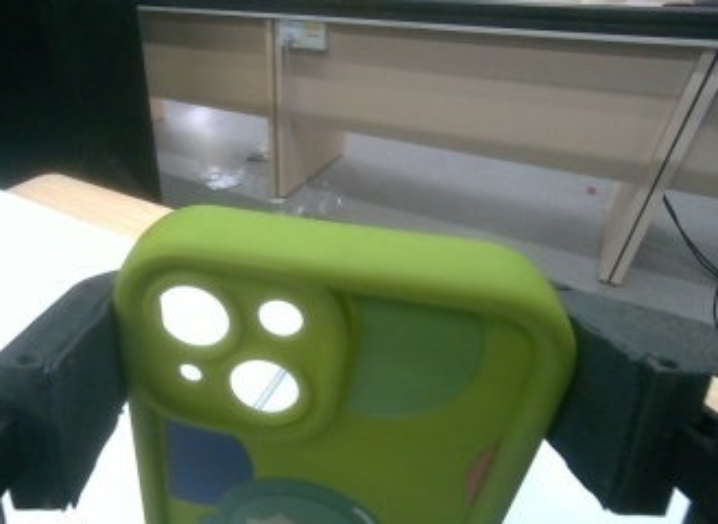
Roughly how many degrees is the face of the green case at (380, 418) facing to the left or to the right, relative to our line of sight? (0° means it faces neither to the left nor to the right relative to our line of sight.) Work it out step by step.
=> Normal (right, down, forward): x=0.02, y=0.38, z=-0.92
Result: To the right by 3 deg
